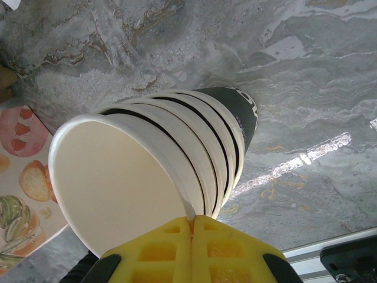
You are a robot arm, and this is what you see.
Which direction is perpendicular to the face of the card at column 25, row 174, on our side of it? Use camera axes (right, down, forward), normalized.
x=0.68, y=-0.52, z=-0.51

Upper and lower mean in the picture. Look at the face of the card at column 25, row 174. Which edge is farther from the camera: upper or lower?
the upper edge

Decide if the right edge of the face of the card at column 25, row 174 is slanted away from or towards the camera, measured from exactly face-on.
away from the camera

